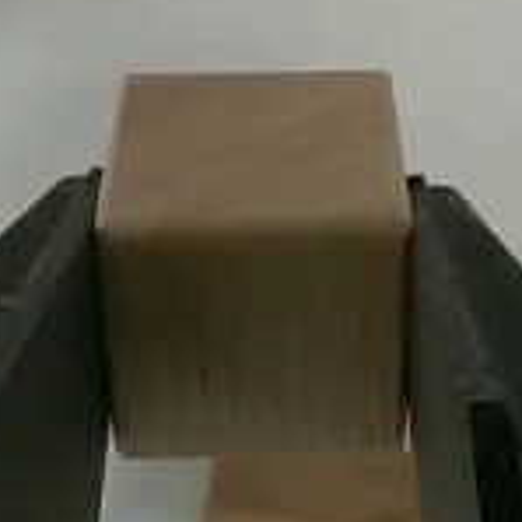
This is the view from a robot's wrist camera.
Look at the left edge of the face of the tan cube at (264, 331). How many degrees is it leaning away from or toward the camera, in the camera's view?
2 deg away
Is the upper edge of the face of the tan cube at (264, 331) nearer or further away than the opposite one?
nearer
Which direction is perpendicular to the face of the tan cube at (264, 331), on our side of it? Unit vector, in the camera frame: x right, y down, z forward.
[-0.02, 0.57, -0.82]
